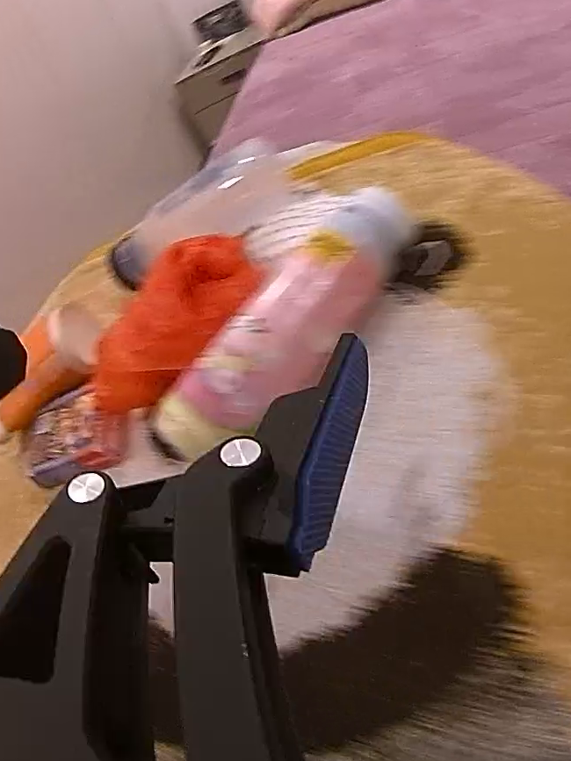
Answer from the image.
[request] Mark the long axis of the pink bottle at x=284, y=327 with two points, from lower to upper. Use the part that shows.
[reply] x=170, y=449 and x=404, y=207
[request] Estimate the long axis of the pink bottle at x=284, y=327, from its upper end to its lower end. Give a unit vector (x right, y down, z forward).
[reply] [-0.67, 0.72, -0.15]
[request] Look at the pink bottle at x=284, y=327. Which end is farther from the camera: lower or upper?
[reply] Upper.
